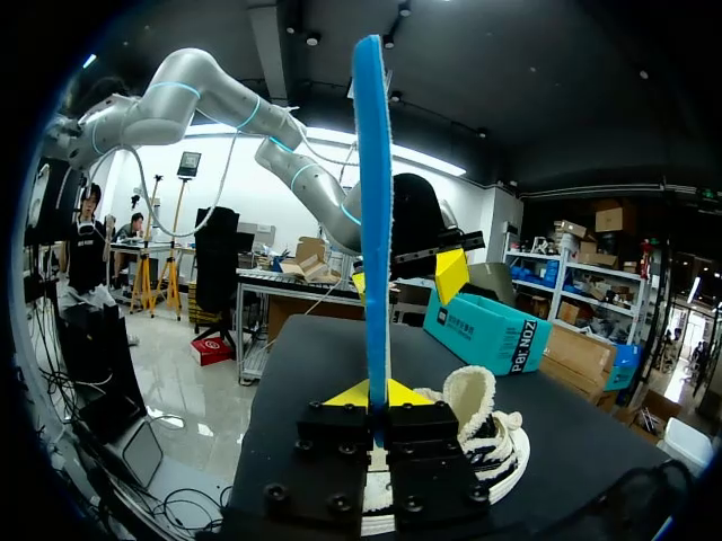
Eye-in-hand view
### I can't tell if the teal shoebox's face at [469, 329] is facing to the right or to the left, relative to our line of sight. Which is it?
Left.

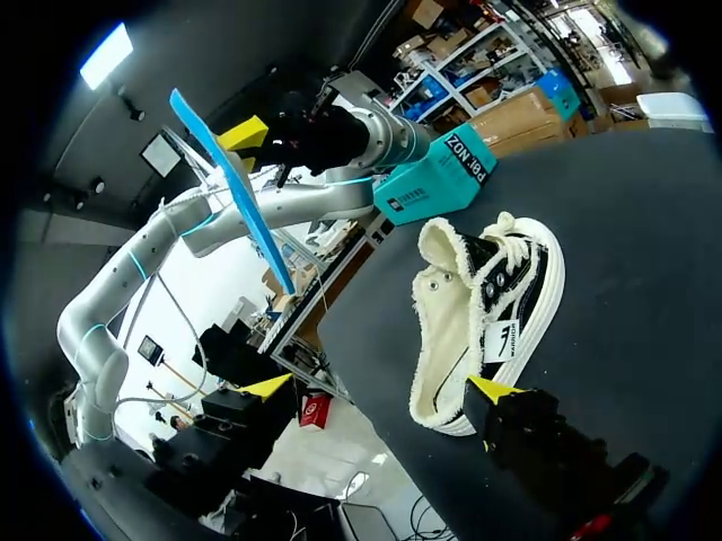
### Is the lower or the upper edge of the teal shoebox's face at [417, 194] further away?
Lower.

